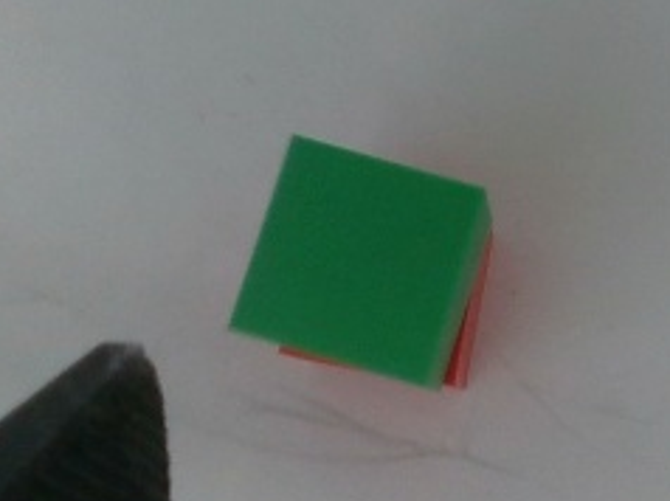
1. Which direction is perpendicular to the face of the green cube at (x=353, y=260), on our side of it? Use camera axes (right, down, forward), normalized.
[-0.03, -0.19, -0.98]
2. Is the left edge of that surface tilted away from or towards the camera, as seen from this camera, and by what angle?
away from the camera by 1°
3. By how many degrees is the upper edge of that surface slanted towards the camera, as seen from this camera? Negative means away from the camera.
-11
